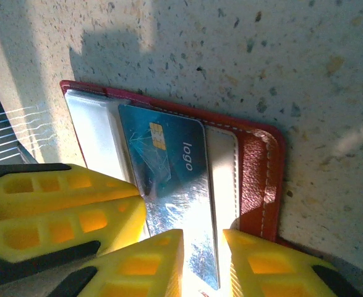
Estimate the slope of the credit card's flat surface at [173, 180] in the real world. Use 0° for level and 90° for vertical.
2°.

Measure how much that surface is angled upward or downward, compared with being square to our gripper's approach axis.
Downward by 3°.

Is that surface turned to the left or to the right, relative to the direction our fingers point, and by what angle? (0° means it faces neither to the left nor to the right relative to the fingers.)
To the left by 42°.

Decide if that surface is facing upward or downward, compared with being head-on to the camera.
Downward.

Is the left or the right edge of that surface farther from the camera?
The left edge.

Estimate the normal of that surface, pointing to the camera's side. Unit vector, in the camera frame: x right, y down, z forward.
[-0.71, 0.37, -0.60]

